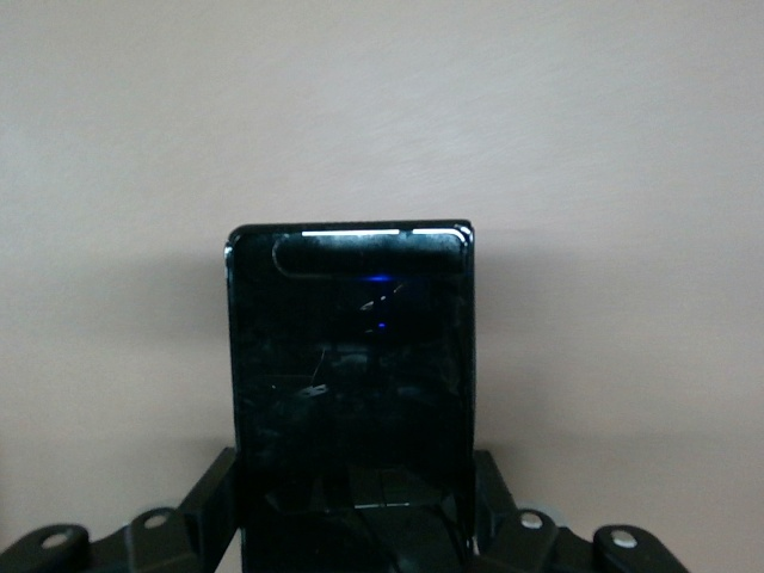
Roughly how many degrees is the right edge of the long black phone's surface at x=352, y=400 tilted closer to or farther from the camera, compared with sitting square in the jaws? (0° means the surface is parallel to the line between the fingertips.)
Closer to the camera by 1°.

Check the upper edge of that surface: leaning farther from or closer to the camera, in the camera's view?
Closer to the camera.

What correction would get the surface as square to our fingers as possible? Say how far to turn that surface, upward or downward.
Turn it upward by 1°.

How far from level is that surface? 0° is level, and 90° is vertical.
3°.

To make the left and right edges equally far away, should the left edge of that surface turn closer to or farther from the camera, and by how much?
Turn it closer to the camera by 6°.

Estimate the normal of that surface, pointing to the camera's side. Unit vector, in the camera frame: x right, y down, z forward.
(-0.03, 0.10, -0.99)

